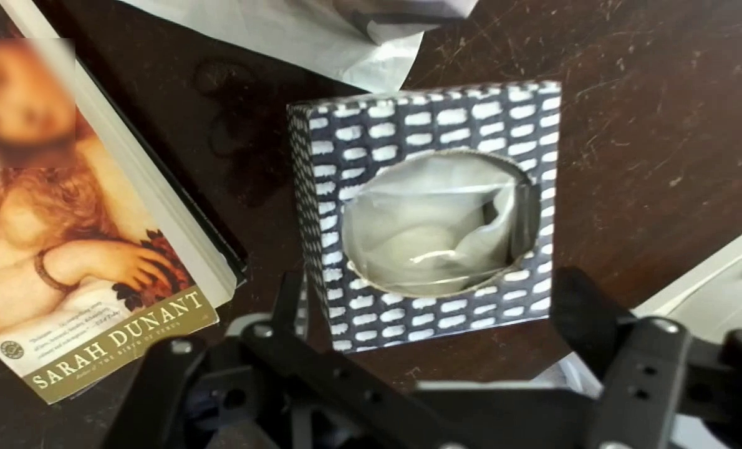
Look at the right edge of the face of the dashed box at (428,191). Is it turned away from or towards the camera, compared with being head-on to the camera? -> Away.
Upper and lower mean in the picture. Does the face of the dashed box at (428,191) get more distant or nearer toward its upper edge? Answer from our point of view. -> Nearer.
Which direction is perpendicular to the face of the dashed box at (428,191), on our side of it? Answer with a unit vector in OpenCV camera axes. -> x=0.18, y=0.26, z=-0.95
